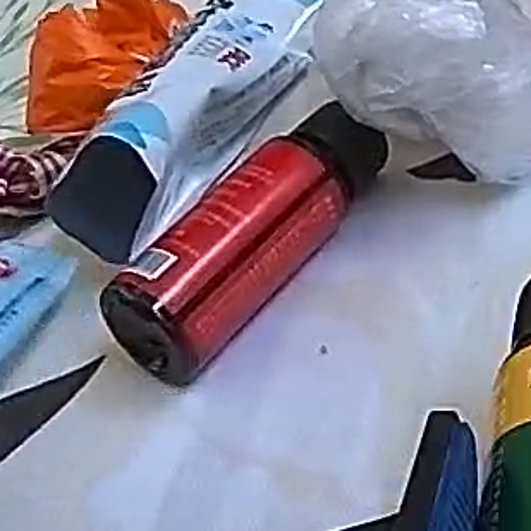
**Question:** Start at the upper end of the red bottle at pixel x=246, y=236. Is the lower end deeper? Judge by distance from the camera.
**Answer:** no

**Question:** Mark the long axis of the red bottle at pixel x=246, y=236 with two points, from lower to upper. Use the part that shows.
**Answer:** x=130, y=355 and x=365, y=119

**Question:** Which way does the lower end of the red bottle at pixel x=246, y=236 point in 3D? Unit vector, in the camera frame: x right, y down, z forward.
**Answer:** [-0.60, 0.62, -0.50]

